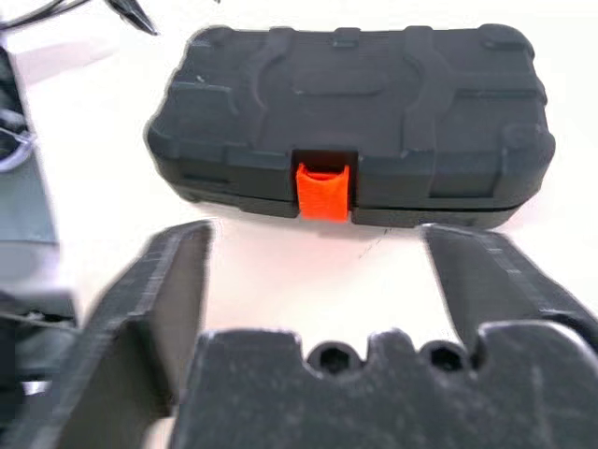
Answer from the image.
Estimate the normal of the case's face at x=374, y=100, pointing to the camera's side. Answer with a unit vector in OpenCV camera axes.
x=-0.11, y=-0.51, z=-0.86
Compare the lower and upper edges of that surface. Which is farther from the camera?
The upper edge
